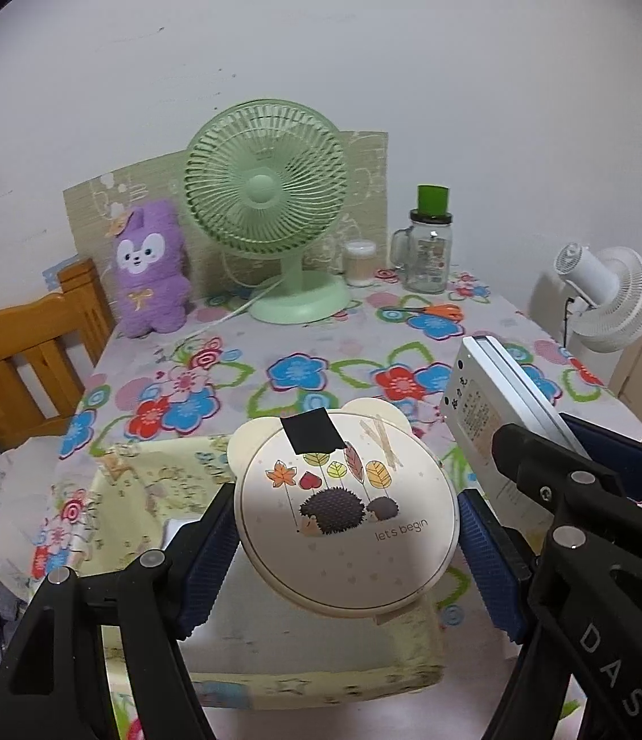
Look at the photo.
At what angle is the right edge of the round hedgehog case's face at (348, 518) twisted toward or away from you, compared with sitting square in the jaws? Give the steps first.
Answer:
Normal (right, down, forward): (0.13, -0.71, -0.69)
Line between the fingertips: (1.00, 0.00, -0.06)
Result: away by 10°
